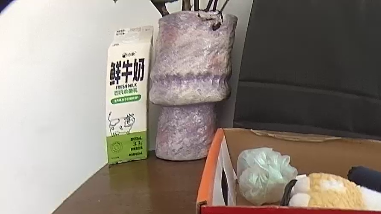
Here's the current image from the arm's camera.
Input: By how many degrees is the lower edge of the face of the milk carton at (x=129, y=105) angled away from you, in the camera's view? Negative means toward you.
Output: 4
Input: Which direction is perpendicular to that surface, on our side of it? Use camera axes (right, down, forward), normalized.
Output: (0.06, 0.09, -0.99)
